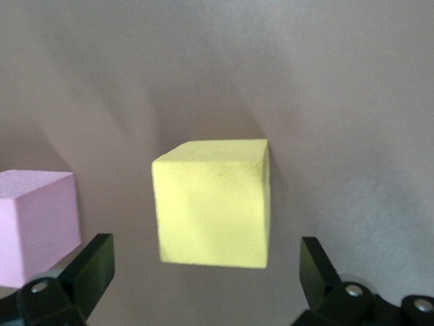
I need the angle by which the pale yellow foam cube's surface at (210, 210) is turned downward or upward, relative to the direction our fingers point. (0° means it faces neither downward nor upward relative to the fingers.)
down by 5°
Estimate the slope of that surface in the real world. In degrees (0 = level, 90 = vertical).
2°
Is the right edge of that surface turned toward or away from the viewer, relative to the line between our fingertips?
toward
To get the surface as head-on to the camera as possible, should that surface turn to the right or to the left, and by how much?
turn it right by 12°
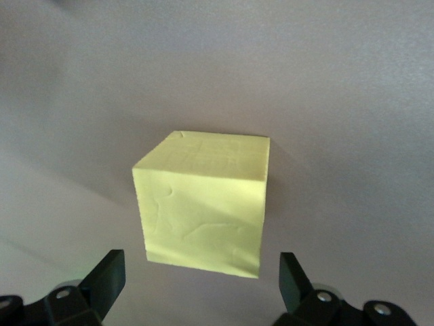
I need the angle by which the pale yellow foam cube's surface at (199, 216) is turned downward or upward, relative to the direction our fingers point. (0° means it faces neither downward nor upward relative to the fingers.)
down by 20°
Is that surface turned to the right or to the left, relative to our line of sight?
left
